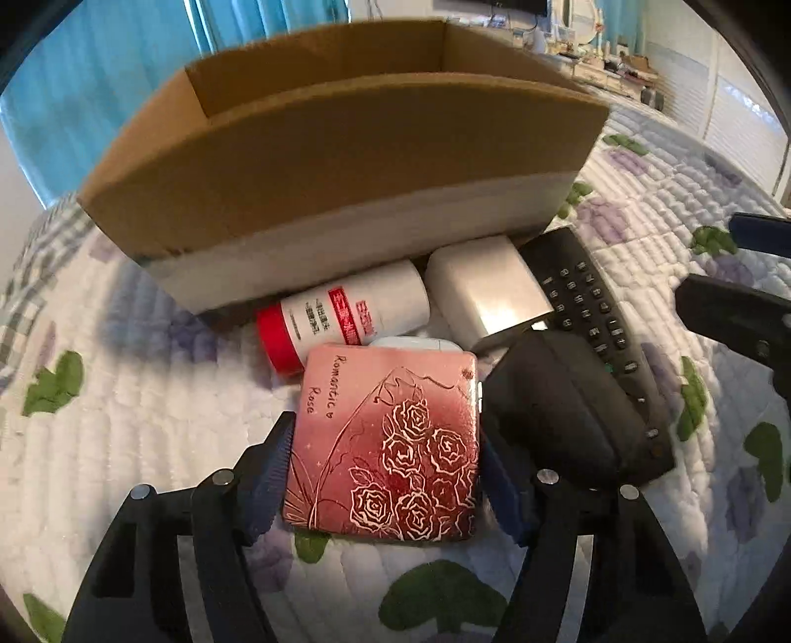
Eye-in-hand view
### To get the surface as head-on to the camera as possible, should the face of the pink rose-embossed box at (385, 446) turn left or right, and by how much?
turn it right by 3 degrees

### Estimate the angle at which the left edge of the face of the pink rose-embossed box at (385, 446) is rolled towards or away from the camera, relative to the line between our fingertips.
away by 4 degrees

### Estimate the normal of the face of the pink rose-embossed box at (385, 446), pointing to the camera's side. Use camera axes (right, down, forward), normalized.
[-0.02, -0.49, -0.87]

